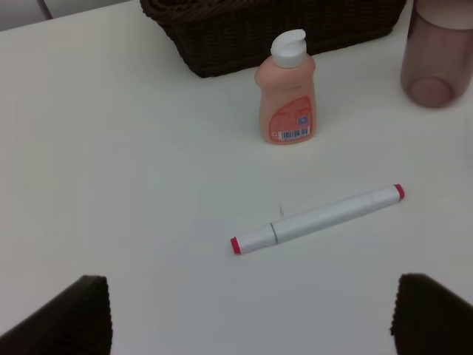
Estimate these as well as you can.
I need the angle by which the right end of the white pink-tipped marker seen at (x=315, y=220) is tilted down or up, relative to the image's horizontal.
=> 19 degrees up
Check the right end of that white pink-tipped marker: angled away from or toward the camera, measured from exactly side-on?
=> Away
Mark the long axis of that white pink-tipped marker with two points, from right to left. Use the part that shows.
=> (x=403, y=190) and (x=232, y=248)
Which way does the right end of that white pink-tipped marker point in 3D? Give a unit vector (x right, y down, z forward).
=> [0.95, -0.31, 0.12]
